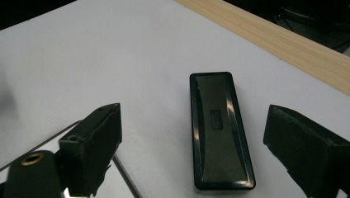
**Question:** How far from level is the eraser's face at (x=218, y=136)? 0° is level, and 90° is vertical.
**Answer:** 1 degree.

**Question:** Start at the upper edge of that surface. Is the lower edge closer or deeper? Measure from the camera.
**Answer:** Closer.

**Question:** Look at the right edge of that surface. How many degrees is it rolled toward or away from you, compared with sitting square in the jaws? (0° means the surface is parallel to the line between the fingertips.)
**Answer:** 5 degrees toward me.

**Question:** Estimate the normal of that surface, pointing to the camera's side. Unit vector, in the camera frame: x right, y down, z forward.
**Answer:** [-0.07, -0.56, -0.83]

